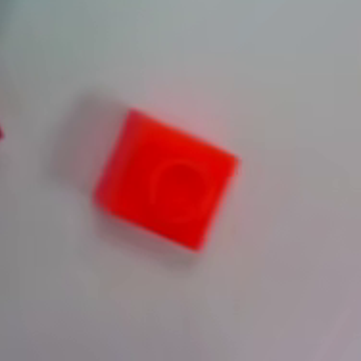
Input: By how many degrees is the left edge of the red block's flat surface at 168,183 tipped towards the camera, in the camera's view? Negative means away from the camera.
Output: 8
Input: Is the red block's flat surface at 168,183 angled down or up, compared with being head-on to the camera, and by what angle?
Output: 11° down
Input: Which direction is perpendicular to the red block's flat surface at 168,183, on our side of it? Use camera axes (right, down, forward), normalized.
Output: x=0.14, y=0.18, z=-0.97
